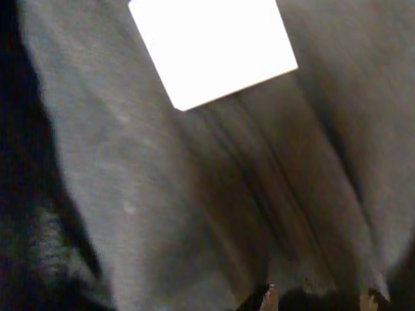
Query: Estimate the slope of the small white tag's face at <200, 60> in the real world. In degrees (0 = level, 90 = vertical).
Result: 11°.
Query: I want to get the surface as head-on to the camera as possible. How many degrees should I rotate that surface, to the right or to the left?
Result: Turn it 29° to the right.
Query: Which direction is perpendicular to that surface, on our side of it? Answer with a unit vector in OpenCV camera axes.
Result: (-0.47, 0.04, -0.88)
